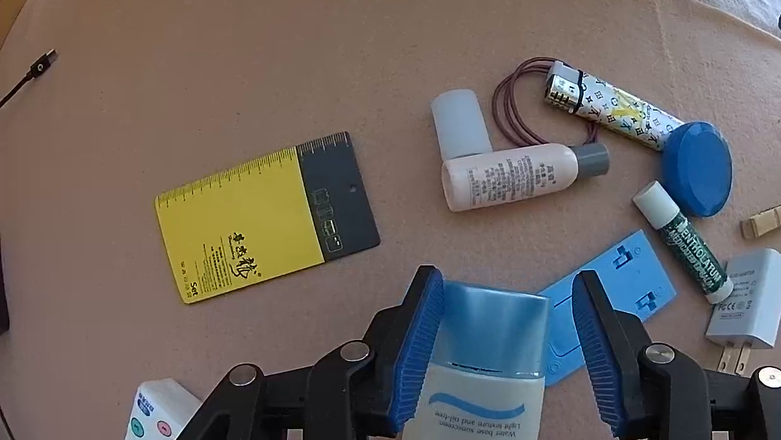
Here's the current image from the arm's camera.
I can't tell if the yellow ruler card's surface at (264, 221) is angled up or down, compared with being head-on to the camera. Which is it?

up

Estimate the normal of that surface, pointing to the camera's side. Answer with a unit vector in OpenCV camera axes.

(-0.01, -0.21, -0.98)

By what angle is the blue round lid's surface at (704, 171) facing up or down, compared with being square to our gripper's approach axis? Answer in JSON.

{"direction": "up", "degrees": 20}

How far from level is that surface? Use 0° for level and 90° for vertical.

16°

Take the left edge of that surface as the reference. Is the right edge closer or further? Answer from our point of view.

further

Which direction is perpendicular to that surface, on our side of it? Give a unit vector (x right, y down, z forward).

(0.08, 0.05, -1.00)

